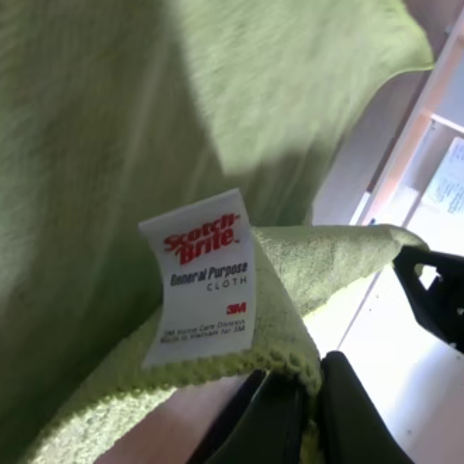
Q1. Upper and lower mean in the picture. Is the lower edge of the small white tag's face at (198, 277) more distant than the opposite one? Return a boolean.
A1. False

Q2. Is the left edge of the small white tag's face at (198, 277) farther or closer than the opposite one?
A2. Farther.

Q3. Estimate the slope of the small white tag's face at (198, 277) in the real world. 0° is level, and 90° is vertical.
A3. 70 deg.

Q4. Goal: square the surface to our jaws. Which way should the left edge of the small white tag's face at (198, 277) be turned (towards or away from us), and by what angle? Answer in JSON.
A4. {"turn": "towards", "degrees": 14}

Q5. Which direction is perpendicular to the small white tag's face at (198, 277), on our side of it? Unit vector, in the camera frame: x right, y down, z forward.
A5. x=-0.35, y=-0.62, z=-0.71

